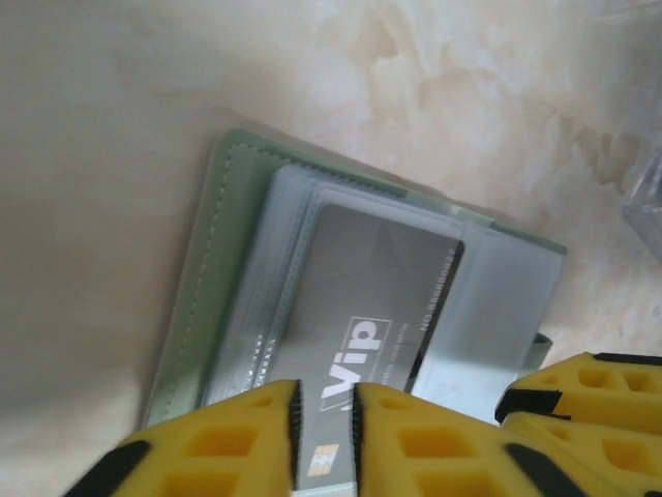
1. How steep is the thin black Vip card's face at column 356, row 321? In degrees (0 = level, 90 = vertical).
2°
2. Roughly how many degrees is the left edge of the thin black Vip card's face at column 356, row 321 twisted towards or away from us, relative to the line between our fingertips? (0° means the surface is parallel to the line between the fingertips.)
towards us by 29°
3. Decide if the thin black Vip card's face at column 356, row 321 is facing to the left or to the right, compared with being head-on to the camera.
to the right
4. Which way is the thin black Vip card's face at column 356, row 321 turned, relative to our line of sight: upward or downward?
downward
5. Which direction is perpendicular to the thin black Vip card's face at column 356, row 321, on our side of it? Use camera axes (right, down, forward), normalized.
[0.50, 0.30, -0.81]
